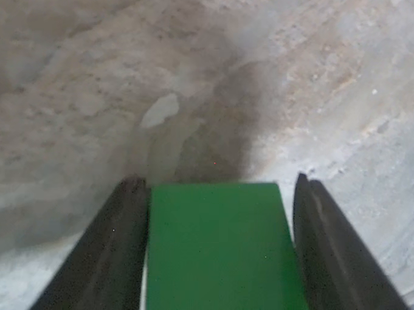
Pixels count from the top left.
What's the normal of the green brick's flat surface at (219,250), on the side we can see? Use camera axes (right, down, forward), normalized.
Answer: (0.15, -0.51, -0.85)
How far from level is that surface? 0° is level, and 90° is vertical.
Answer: 79 degrees
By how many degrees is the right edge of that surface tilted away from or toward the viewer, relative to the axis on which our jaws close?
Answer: away by 10 degrees
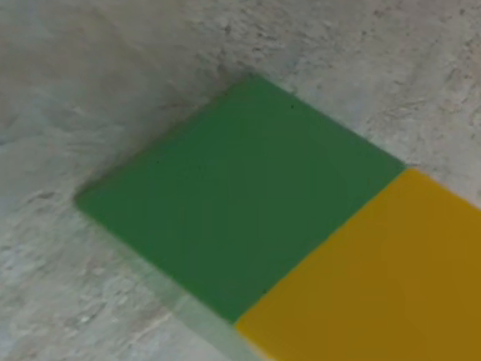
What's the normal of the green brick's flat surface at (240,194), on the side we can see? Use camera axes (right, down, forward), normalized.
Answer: (-0.39, -0.60, -0.70)
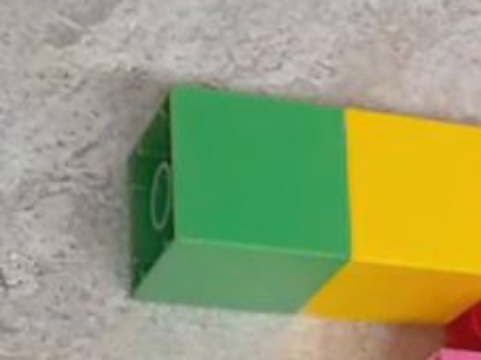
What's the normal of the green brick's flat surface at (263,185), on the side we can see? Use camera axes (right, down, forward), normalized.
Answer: (0.32, -0.41, -0.86)
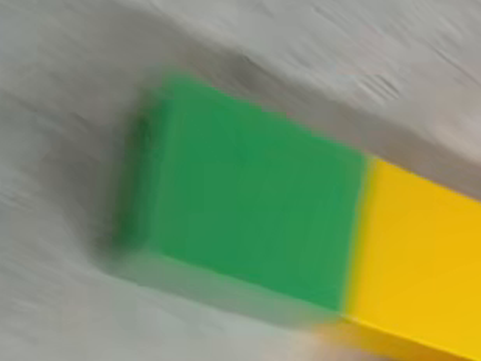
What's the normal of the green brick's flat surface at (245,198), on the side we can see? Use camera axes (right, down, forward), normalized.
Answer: (0.26, -0.16, -0.95)
